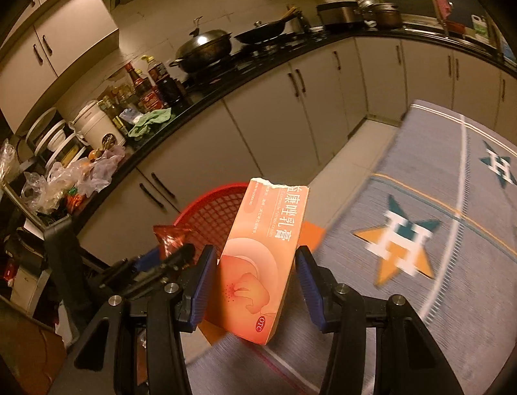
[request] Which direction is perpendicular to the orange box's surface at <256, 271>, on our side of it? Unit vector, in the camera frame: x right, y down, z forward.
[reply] [-0.25, -0.43, -0.87]
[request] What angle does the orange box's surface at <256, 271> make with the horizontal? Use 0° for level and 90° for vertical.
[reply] 15 degrees
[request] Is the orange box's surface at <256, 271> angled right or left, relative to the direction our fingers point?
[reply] left
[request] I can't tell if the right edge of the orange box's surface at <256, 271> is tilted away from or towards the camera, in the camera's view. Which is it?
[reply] towards
